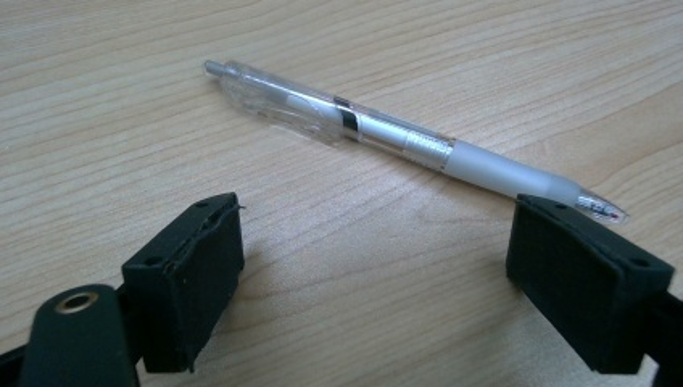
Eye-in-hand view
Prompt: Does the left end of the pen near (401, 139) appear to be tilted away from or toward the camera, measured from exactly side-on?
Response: away

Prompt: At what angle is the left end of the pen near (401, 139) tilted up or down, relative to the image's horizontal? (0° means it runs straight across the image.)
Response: up by 18°

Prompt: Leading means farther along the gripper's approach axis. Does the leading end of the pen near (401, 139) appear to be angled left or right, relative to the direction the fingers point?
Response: left

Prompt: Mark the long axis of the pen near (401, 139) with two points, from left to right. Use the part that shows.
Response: (202, 74) and (628, 214)

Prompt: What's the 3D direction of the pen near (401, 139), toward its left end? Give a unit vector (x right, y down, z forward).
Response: (-0.91, -0.34, 0.21)

